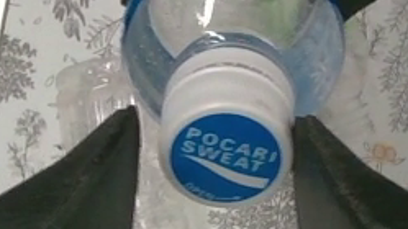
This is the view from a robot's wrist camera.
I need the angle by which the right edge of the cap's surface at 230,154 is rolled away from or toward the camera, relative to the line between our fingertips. Toward by 2 degrees
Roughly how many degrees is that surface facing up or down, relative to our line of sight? Down by 32 degrees
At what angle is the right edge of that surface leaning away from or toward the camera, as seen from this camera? Toward by 1 degree
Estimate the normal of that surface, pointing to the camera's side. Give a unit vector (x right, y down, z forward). [-0.06, 0.48, -0.88]
